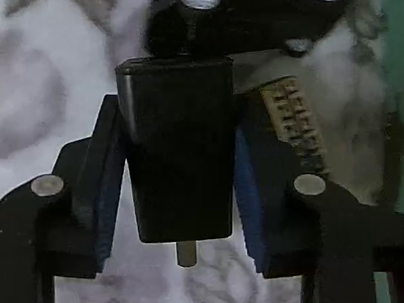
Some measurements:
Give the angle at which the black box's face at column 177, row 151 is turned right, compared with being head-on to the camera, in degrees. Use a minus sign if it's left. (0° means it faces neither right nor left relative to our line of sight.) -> 0
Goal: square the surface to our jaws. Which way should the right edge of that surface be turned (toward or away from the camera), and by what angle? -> Turn it 2 degrees away from the camera
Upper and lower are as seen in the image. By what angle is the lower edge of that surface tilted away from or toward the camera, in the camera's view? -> 25 degrees away
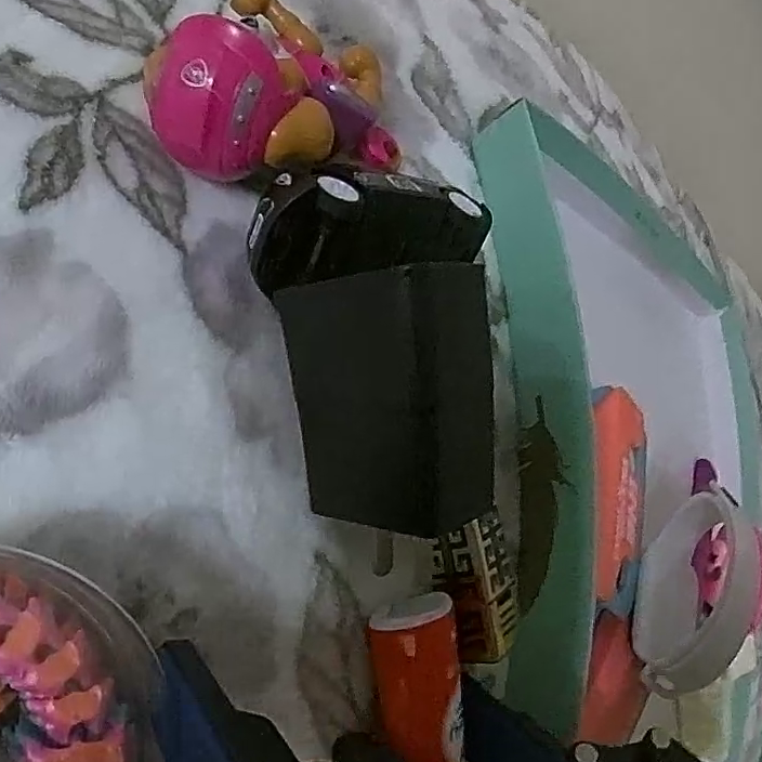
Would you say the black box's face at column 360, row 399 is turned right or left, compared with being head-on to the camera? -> Left
